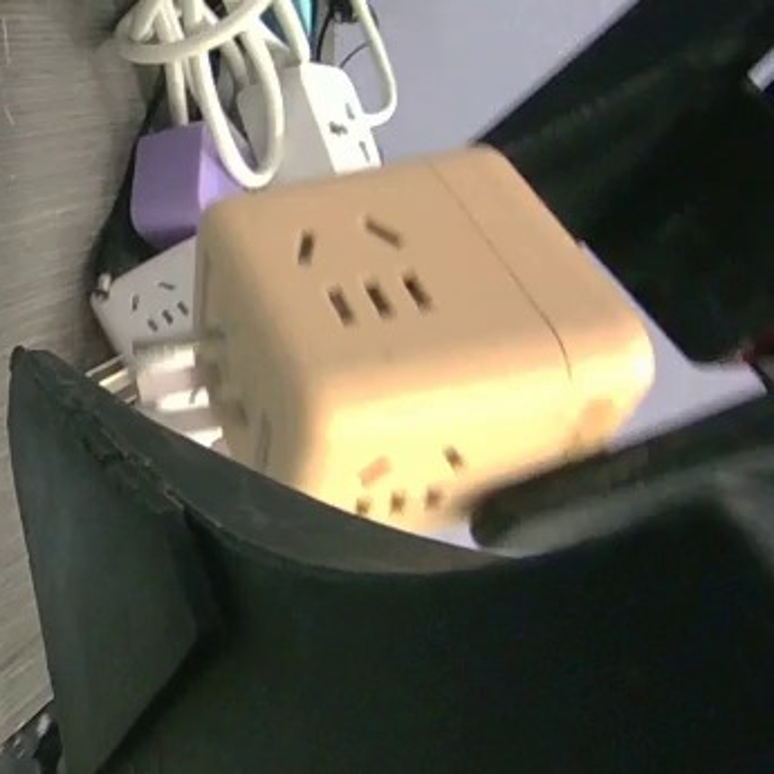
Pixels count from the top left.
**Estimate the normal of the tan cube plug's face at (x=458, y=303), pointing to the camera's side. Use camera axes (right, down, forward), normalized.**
x=0.19, y=-0.53, z=-0.83

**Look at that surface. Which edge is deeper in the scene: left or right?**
the right edge

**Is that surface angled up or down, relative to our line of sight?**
up

